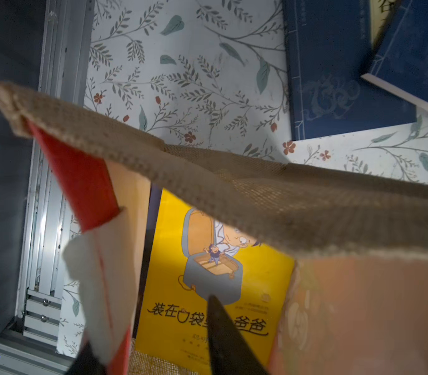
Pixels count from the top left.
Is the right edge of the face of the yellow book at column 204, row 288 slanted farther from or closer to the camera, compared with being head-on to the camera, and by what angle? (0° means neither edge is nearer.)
farther by 1 degree
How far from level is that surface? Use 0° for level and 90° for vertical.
3 degrees
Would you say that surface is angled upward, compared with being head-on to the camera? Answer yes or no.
no
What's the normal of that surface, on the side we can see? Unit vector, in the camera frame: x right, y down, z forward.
[0.09, 0.11, -0.99]
